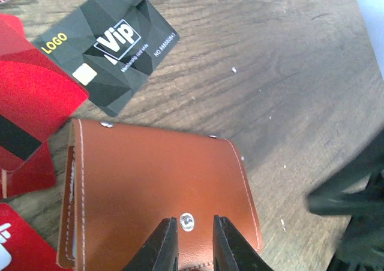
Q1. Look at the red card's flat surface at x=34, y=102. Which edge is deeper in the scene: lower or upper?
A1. The upper edge

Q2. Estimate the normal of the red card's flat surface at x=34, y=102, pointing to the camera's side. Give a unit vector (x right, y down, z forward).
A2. (0.57, -0.19, -0.80)

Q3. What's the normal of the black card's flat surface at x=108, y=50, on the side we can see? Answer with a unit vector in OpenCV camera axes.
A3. (0.58, -0.20, -0.79)

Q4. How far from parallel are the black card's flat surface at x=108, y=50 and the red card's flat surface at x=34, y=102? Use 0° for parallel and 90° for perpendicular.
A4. 1°

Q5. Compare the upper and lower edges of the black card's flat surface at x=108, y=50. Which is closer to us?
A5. The lower edge

